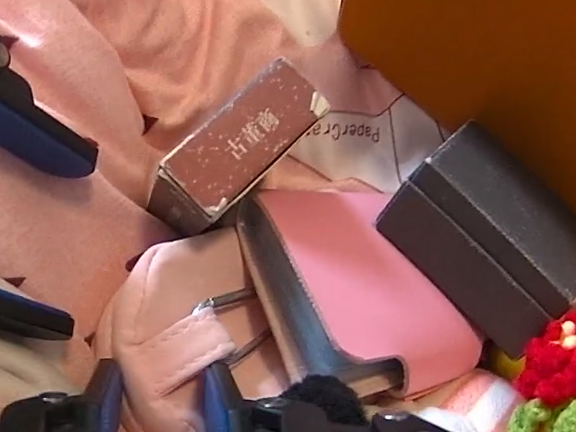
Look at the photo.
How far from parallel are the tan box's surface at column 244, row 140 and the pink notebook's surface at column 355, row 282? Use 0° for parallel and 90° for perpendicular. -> 33°
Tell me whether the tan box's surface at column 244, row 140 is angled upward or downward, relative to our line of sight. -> upward
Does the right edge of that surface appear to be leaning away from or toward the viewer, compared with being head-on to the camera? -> away from the viewer
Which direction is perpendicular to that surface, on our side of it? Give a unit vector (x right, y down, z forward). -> [0.27, -0.19, -0.94]
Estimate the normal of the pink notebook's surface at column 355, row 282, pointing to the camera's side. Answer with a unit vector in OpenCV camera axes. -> [0.42, -0.65, -0.63]
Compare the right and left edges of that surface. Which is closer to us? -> the left edge
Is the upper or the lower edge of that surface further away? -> the upper edge
